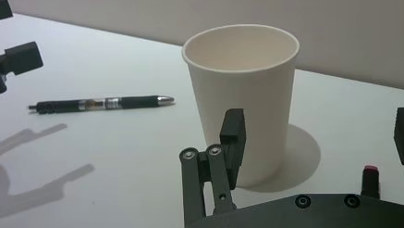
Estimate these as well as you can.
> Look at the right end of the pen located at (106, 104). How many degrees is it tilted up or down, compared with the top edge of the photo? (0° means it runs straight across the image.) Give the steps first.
Ends: right (173, 100); left (29, 108)
Result: up by 3°
